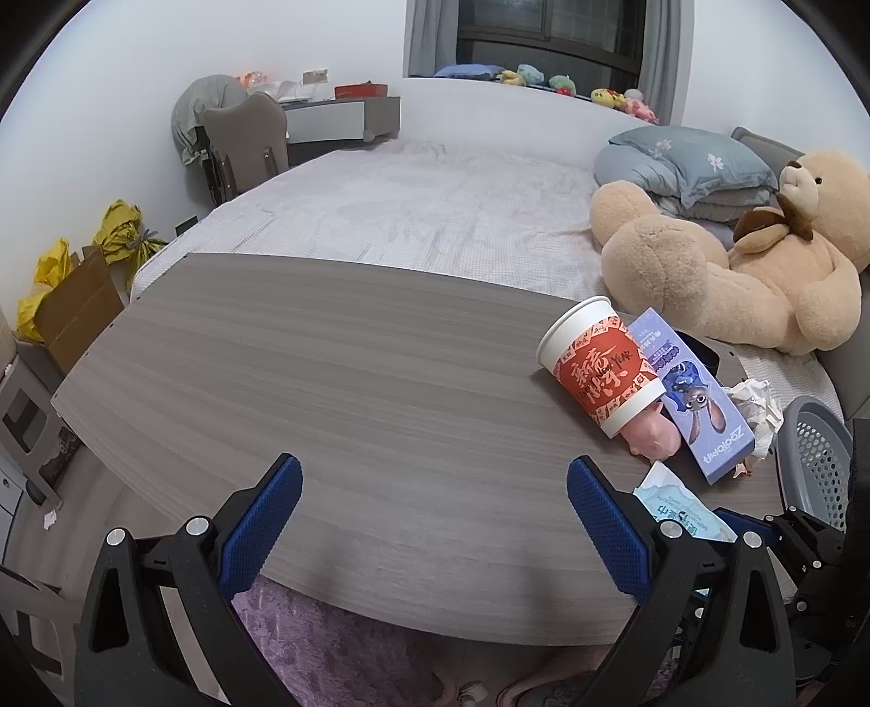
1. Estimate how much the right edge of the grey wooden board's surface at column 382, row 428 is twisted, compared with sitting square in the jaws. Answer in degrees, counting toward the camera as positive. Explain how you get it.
Normal (right, down, forward): (0.05, -0.71, -0.70)
Line between the fingertips: (1.00, 0.01, 0.01)
Result: -2
